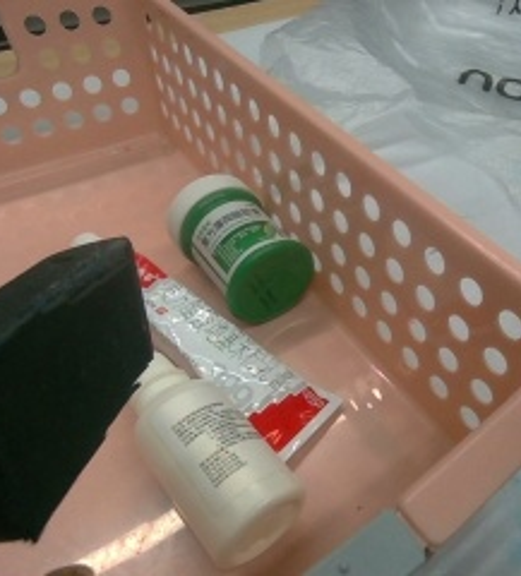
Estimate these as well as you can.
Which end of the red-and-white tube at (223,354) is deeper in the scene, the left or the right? Left
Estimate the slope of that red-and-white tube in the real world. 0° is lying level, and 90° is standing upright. 6°
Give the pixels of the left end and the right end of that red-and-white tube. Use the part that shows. (126,266) and (316,436)
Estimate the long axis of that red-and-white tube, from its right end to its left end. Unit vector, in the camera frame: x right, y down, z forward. (-0.68, -0.57, 0.46)
